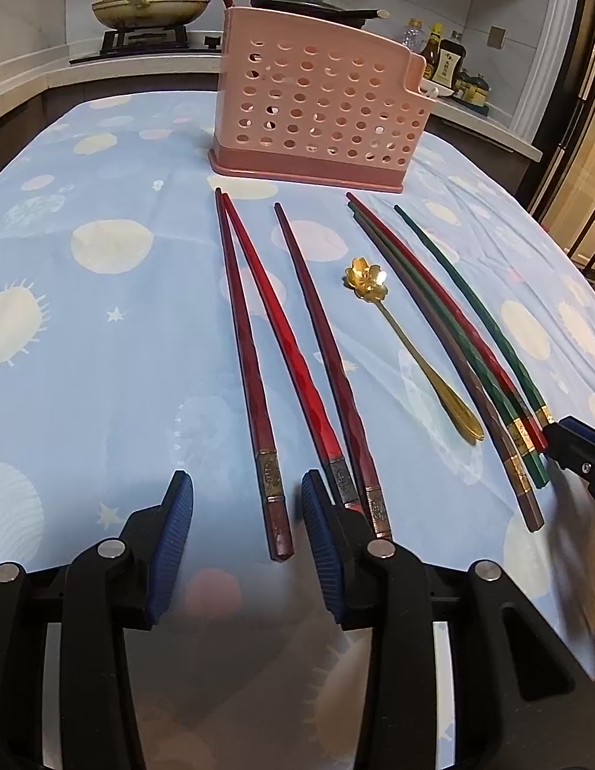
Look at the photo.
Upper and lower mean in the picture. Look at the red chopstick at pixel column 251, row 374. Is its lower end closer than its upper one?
yes
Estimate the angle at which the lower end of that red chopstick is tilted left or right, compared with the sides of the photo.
right by 10 degrees
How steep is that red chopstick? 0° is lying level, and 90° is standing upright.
0 degrees
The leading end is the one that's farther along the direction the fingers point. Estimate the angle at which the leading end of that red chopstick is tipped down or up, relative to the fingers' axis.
up by 42 degrees
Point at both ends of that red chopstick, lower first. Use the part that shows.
column 283, row 560 and column 217, row 188
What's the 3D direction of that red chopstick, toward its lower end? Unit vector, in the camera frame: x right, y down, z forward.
[0.21, 0.84, -0.50]
